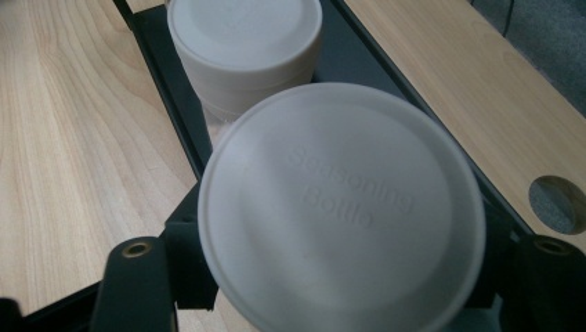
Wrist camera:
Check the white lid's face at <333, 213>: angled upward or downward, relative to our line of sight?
upward

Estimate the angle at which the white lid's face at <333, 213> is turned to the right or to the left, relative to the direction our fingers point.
3° to the left

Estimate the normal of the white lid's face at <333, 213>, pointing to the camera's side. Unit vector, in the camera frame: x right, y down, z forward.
x=-0.02, y=-0.37, z=-0.93

